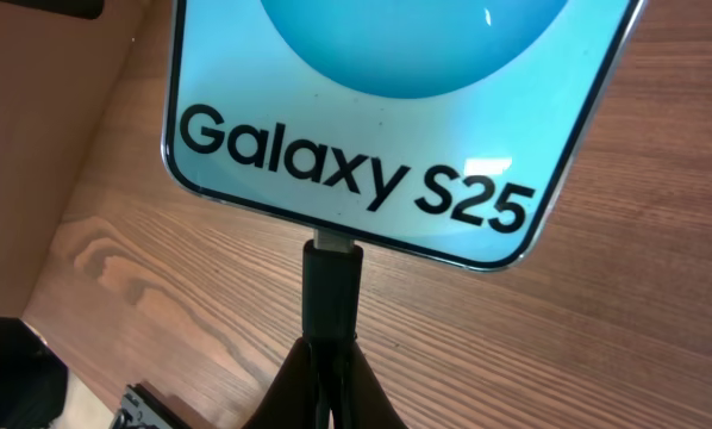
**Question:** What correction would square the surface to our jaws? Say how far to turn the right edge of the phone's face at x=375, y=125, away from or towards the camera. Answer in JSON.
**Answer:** {"turn": "away", "degrees": 9}

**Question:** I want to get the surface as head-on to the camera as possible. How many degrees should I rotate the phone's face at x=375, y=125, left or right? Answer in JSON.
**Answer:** {"turn": "right", "degrees": 2}

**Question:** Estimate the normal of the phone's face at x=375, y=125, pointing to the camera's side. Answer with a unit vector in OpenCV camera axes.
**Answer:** (-0.08, 0.24, -0.97)

